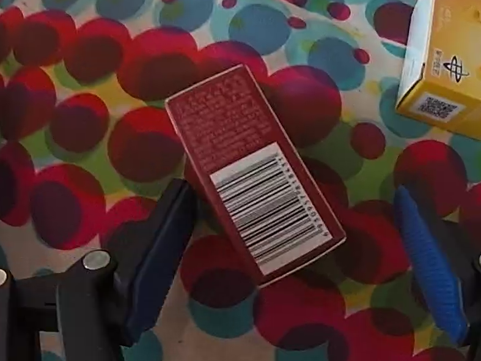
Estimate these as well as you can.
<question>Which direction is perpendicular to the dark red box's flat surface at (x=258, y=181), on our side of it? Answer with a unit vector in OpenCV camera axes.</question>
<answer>x=-0.06, y=-0.20, z=-0.98</answer>
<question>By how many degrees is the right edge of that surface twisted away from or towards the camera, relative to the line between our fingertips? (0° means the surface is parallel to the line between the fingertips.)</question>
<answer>4° away.</answer>
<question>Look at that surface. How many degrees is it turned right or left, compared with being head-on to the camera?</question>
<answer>1° left.</answer>
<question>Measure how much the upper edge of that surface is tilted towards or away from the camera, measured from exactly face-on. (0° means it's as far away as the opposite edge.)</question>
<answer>11° away.</answer>
